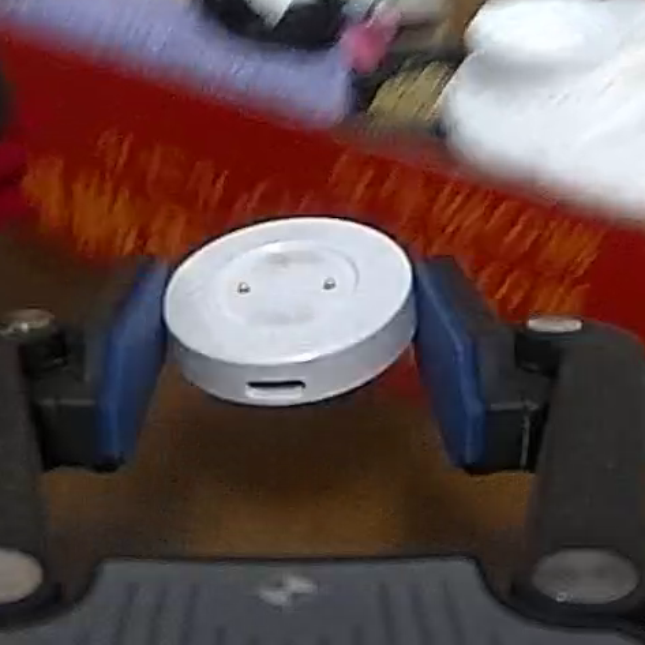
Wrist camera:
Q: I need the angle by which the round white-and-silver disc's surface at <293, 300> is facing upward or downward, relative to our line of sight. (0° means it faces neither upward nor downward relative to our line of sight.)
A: 49 degrees up
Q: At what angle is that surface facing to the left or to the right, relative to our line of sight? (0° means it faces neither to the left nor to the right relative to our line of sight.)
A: 7 degrees left
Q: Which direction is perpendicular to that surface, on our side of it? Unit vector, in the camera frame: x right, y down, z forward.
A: (-0.06, -0.74, -0.67)
